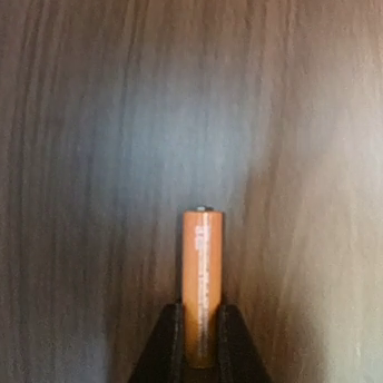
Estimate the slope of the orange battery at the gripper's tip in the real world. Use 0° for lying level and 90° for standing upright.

6°

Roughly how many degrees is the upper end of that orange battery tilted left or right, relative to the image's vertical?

0°

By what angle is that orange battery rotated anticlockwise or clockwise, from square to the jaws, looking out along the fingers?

0°

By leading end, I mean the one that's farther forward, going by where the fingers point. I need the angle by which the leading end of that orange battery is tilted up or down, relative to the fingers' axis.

51° up

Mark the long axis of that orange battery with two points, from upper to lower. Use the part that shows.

(201, 208) and (200, 368)

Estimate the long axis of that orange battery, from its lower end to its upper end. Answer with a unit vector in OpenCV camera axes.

[0.00, -1.00, 0.09]

